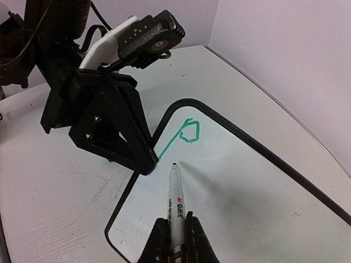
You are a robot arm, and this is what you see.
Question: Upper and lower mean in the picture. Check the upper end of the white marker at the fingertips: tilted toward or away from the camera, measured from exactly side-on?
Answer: away from the camera

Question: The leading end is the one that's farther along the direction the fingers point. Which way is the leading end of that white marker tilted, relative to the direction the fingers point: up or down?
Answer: down

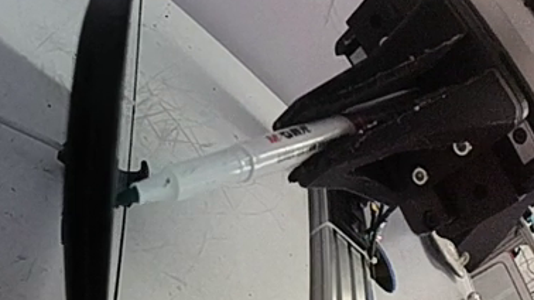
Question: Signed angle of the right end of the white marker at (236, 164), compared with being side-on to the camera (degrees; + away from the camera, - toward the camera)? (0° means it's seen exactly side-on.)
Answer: 34

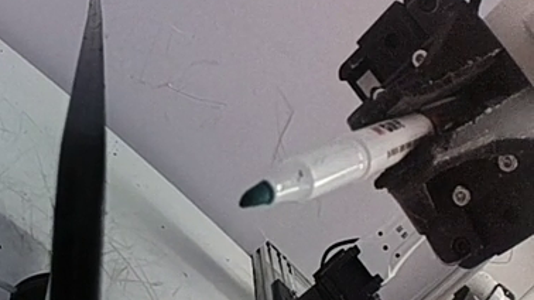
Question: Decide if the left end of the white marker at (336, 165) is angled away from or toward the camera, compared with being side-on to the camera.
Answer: toward the camera

